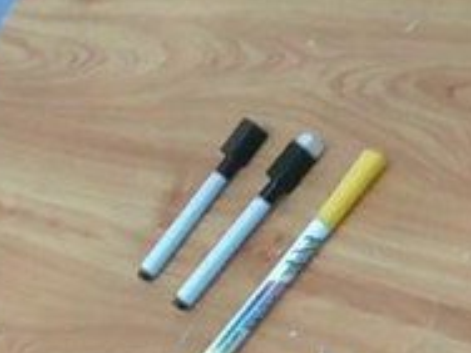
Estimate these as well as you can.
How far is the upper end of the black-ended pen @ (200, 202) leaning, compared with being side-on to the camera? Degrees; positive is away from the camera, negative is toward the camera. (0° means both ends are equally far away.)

1

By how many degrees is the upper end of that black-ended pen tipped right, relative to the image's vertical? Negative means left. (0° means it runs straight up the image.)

37

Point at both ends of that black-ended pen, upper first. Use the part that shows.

(258, 125) and (143, 278)

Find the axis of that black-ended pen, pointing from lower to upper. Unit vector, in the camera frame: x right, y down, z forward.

x=0.61, y=-0.79, z=0.05

